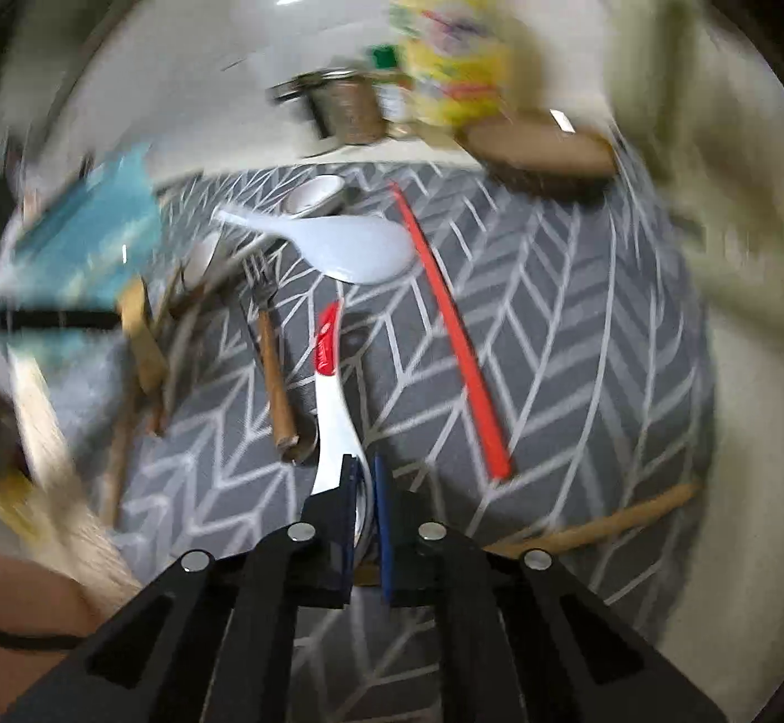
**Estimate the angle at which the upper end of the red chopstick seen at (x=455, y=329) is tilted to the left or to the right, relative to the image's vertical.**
20° left

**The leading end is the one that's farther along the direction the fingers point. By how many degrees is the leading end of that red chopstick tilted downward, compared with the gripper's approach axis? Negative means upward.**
-42

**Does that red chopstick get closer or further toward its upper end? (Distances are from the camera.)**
Further

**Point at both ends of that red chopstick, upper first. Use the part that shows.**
(x=392, y=182) and (x=502, y=481)

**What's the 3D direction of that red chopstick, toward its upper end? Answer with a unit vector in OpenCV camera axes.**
[-0.16, -0.80, 0.57]

